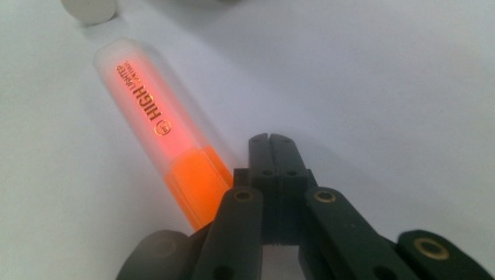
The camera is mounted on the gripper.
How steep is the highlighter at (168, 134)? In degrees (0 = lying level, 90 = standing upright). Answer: 3°
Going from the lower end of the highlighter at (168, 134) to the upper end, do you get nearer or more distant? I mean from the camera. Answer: more distant
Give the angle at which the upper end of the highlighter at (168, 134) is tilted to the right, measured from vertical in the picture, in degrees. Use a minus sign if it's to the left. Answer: -34
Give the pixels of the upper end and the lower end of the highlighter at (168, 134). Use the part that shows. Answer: (108, 44) and (221, 213)
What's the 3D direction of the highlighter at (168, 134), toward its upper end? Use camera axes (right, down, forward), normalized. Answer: x=-0.59, y=-0.75, z=0.28
